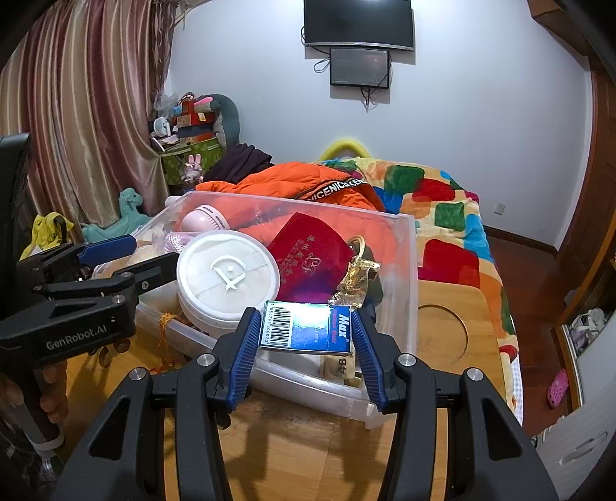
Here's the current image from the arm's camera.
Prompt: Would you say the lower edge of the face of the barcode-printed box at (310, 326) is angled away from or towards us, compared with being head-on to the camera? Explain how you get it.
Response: Normal (right, down, forward): (0.07, -0.57, -0.82)
Result: Towards us

